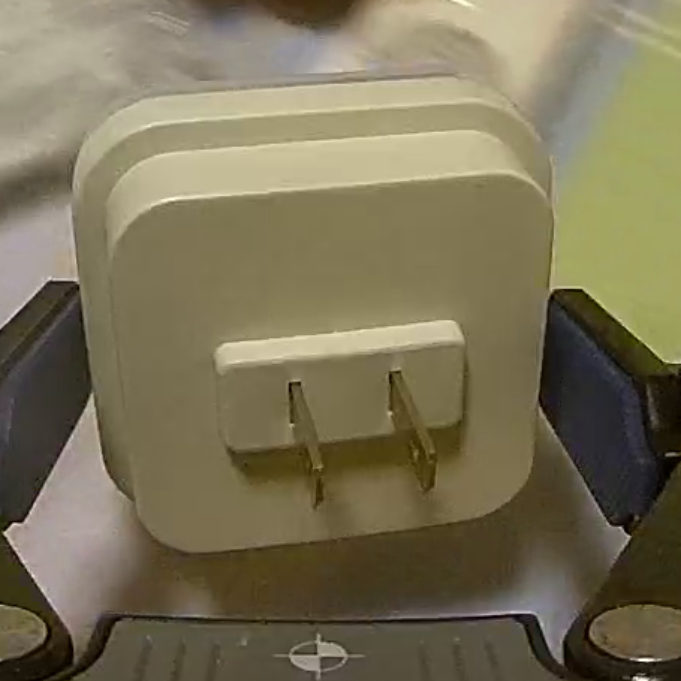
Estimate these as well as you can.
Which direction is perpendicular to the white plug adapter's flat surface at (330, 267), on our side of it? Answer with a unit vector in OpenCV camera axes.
(0.13, 0.45, -0.88)
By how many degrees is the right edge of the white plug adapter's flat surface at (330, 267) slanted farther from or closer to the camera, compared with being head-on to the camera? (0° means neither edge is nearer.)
8 deg farther
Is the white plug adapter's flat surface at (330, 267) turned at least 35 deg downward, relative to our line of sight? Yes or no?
no
